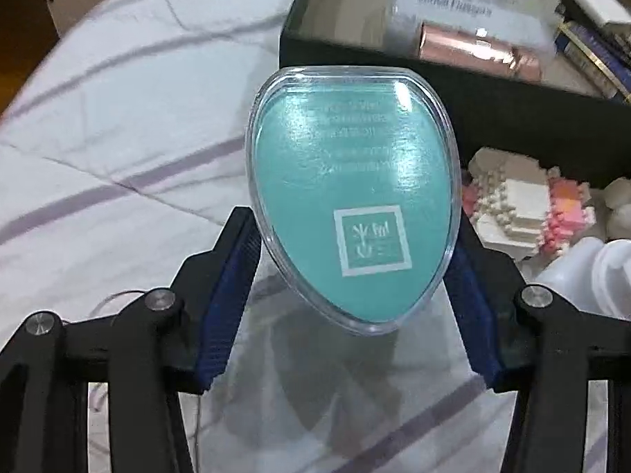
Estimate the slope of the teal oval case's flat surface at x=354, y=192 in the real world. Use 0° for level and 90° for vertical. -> 11 degrees
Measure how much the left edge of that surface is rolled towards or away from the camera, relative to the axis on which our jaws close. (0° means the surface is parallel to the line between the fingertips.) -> 8 degrees towards the camera
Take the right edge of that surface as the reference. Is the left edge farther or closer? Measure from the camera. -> closer
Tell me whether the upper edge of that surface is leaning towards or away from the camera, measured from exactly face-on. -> away from the camera
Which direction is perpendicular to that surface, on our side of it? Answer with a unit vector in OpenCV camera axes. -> [0.09, -0.22, -0.97]
